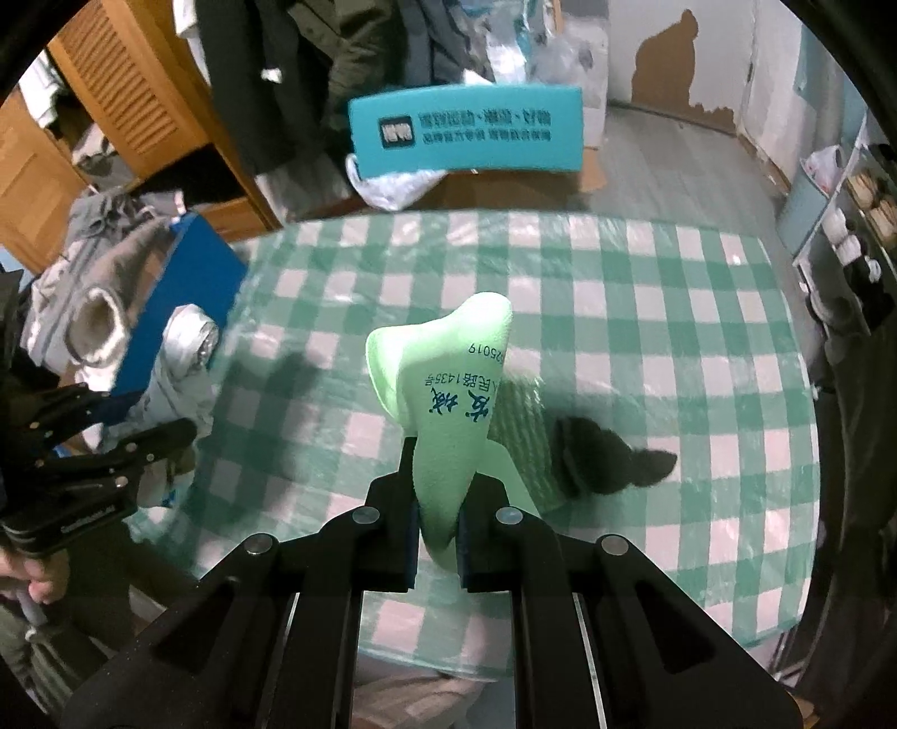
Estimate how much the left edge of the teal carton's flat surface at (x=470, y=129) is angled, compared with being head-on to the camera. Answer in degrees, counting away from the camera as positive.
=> 4
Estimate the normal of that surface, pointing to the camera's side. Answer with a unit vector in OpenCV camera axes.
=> [-0.13, 0.71, -0.69]
